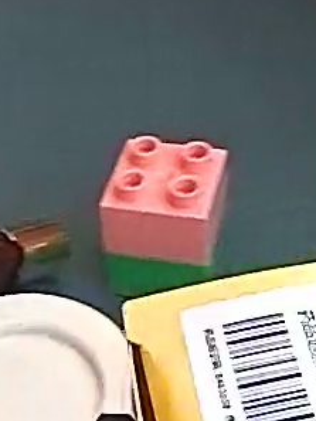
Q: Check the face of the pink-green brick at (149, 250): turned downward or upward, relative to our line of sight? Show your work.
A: Normal (right, down, forward): (-0.24, 0.64, -0.73)
Result: Downward
